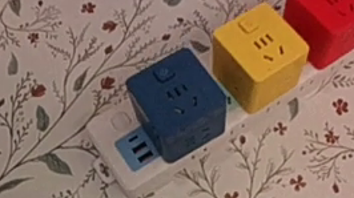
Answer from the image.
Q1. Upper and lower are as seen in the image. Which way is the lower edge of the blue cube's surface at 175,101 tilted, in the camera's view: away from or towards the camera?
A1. towards

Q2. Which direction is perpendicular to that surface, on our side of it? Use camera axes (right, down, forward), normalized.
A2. x=-0.06, y=-0.44, z=-0.90

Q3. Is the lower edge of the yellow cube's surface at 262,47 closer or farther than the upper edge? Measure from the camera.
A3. closer

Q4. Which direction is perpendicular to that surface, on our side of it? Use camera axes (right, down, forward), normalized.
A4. x=-0.03, y=-0.44, z=-0.90

